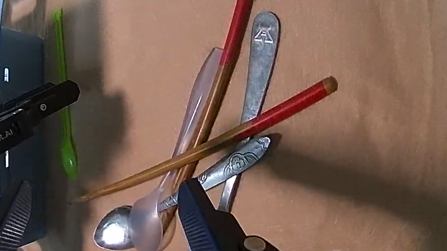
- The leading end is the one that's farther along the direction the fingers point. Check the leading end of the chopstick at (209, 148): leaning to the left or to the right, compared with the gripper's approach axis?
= To the left
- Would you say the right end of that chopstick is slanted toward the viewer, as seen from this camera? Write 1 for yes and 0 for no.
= 1
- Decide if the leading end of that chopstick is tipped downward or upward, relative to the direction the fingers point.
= Downward
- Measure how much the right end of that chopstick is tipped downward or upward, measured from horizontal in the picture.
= 25 degrees upward
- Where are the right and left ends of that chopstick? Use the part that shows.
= (337, 81) and (74, 202)
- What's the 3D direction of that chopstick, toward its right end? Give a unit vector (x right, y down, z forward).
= [0.81, -0.40, -0.44]
